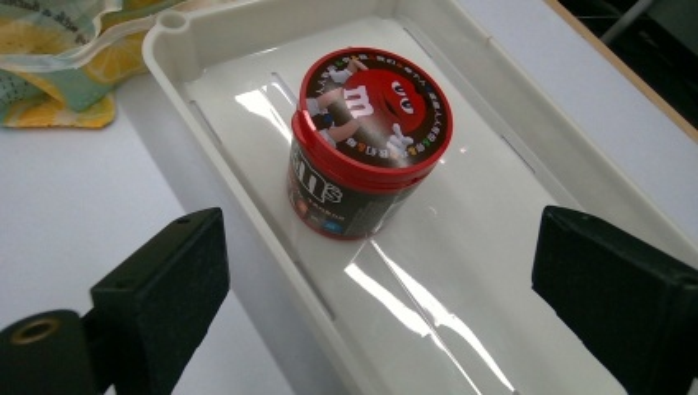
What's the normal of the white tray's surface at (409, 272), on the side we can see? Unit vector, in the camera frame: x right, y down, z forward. x=0.23, y=-0.41, z=-0.88
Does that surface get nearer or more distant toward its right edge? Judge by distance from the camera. More distant
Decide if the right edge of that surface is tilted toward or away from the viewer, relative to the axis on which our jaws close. Away from the viewer
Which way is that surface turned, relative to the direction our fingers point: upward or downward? Upward
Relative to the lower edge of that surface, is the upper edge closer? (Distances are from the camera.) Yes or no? No
